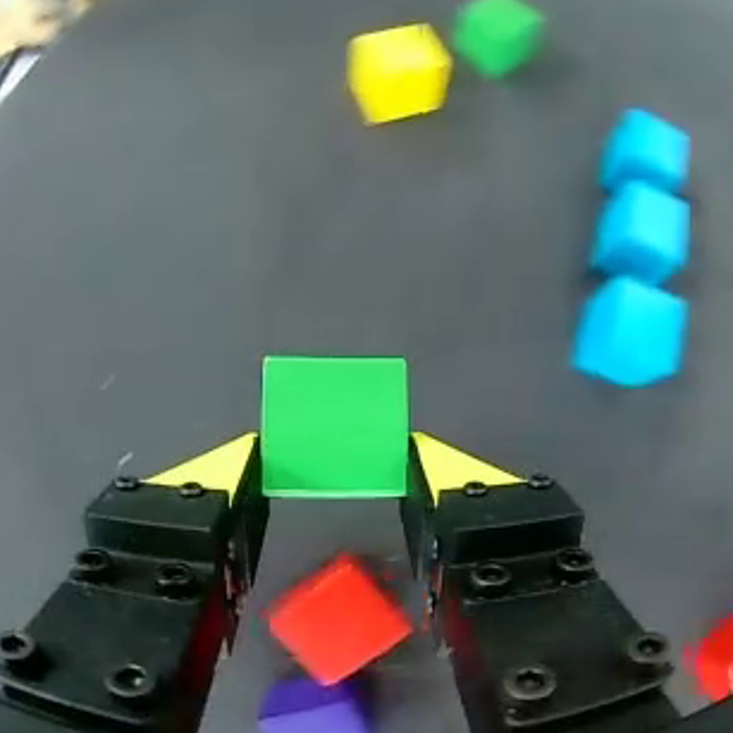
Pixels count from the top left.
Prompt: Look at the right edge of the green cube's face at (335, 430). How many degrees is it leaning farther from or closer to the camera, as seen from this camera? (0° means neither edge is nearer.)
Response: 0 deg

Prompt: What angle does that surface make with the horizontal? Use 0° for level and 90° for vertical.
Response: 2 deg

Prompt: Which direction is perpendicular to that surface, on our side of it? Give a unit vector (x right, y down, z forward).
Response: x=0.05, y=-0.20, z=-0.98

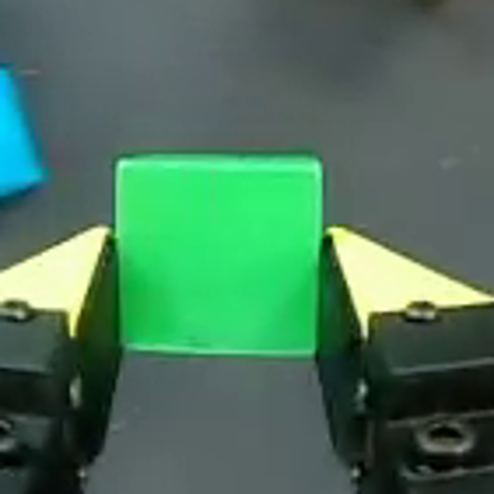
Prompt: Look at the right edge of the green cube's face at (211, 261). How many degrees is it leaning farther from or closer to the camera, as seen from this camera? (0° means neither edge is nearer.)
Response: 5 deg closer

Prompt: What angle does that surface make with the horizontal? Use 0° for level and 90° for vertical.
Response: 5 deg

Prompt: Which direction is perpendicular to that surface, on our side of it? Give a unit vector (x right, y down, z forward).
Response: x=-0.04, y=0.17, z=-0.98

